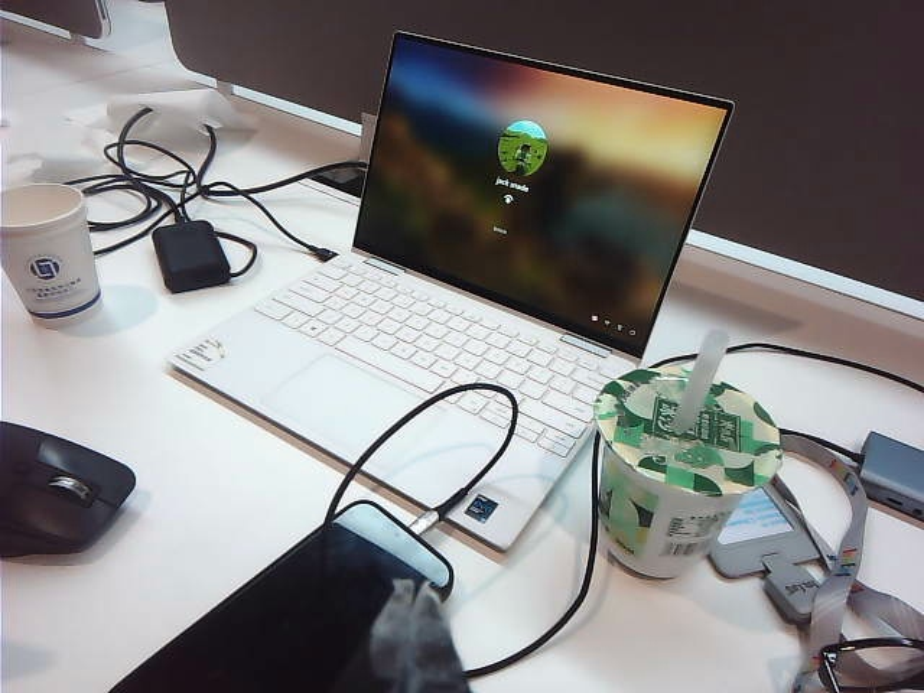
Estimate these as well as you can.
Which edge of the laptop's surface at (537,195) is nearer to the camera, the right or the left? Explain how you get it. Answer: Normal (right, down, forward): [-0.50, 0.18, -0.85]
Result: Right
